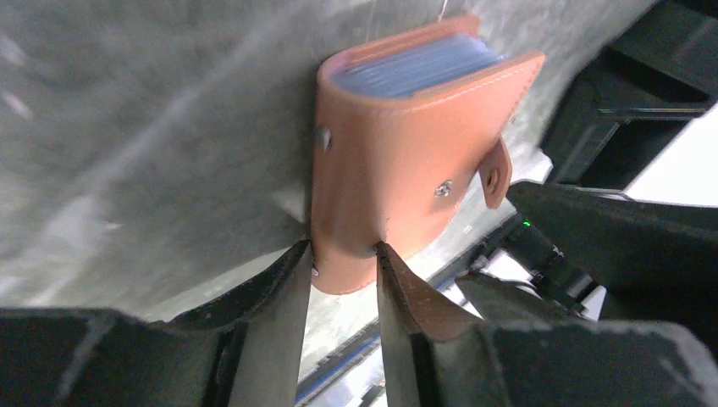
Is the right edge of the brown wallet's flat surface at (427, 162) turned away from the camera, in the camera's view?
Yep
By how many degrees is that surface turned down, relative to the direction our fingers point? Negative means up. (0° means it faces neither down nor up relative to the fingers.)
5
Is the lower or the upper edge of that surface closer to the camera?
Upper
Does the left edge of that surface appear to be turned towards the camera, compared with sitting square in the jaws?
Yep
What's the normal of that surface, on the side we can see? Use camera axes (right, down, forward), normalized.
[0.54, 0.70, -0.47]
